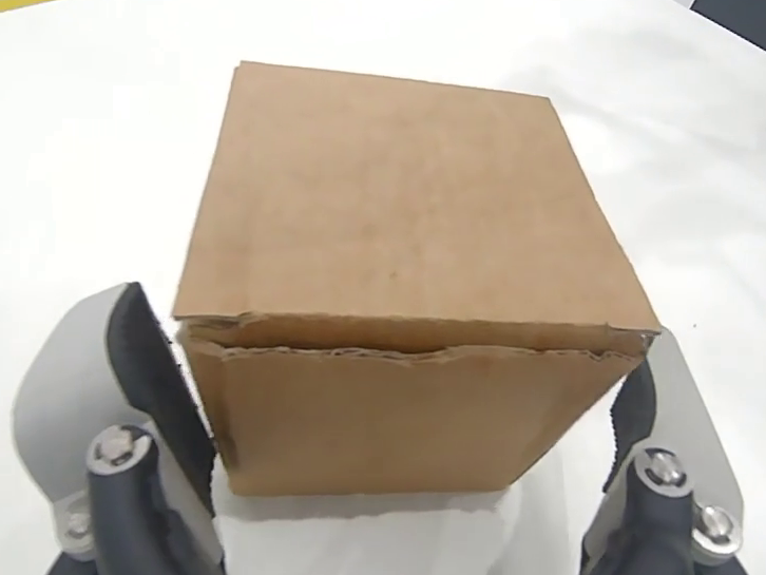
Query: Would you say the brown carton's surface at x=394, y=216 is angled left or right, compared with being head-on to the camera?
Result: right
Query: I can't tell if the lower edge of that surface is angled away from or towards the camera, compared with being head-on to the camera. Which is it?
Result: towards the camera
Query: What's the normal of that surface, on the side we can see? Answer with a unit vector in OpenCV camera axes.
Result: (0.11, -0.68, -0.72)
